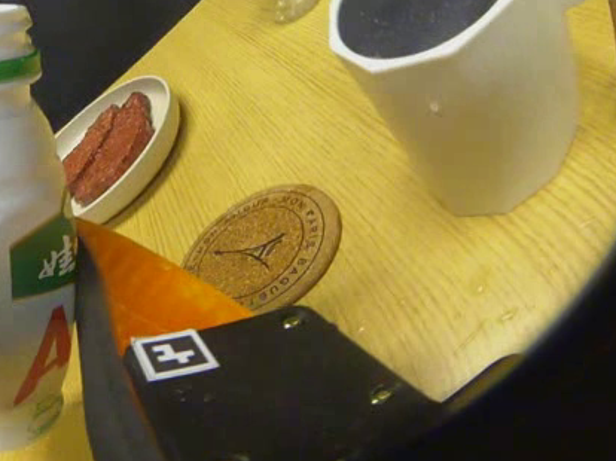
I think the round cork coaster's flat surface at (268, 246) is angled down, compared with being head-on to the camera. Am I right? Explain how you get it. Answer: Normal (right, down, forward): [-0.48, -0.50, -0.73]
Result: no
